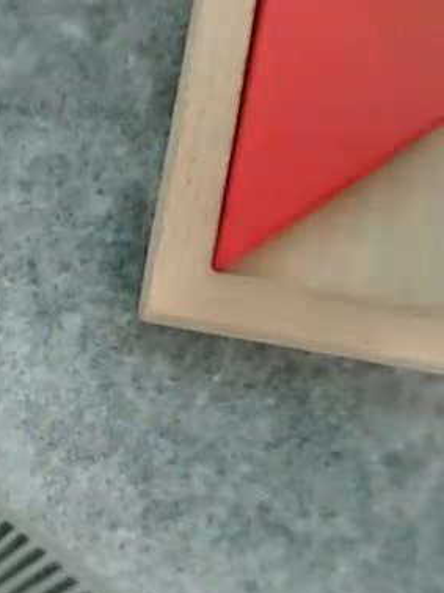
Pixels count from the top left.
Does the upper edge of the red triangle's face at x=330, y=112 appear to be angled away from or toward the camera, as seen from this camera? away
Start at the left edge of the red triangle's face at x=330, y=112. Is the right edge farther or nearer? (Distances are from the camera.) farther
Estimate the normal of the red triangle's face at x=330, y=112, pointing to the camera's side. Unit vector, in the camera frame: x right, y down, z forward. [0.27, -0.16, -0.95]
